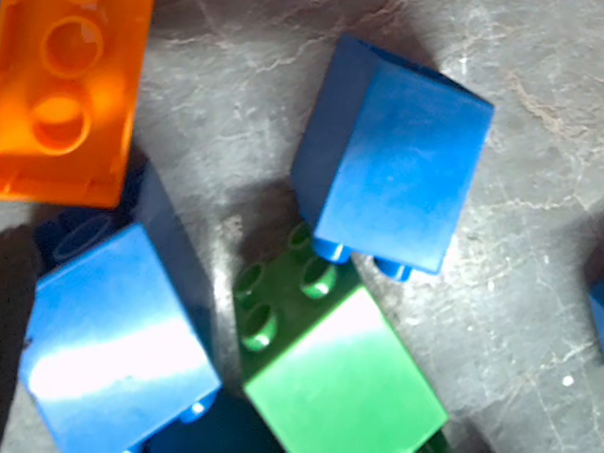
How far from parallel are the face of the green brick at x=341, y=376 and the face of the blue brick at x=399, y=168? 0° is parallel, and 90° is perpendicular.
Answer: 3°.
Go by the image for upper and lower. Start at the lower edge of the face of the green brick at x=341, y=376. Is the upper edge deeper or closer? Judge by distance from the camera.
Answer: Closer.
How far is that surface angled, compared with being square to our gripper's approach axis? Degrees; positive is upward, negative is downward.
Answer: 28
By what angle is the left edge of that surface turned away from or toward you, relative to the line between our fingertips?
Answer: Toward by 14°.
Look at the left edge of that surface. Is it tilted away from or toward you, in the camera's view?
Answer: Toward.
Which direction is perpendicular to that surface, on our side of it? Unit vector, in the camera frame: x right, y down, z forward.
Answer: x=0.21, y=0.40, z=-0.89
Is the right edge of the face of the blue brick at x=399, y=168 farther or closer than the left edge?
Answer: Farther.
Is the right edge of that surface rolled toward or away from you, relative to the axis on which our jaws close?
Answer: Away.
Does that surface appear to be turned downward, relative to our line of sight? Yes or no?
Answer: Yes.
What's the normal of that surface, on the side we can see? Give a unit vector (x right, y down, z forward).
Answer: x=0.17, y=0.43, z=-0.89
